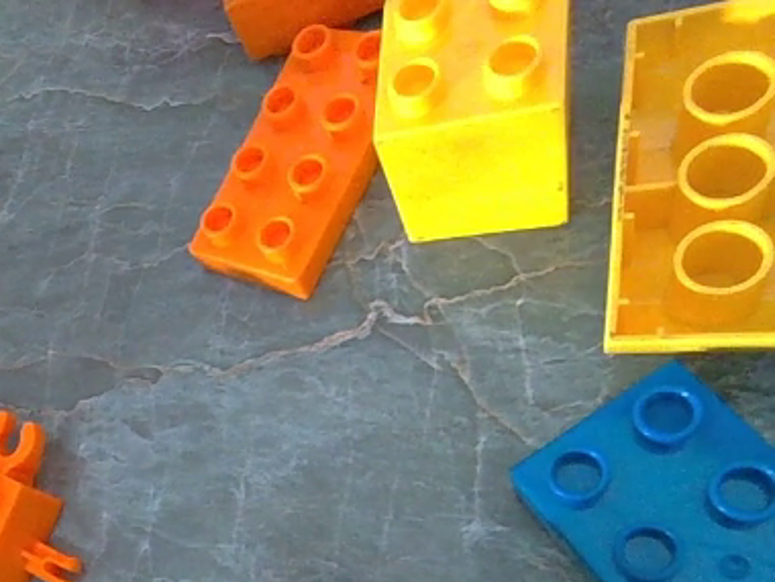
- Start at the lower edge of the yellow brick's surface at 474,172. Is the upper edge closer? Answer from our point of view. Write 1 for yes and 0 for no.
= 1
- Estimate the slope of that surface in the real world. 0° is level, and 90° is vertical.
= 89 degrees
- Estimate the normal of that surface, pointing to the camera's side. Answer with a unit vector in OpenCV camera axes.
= (-0.04, 0.89, -0.46)
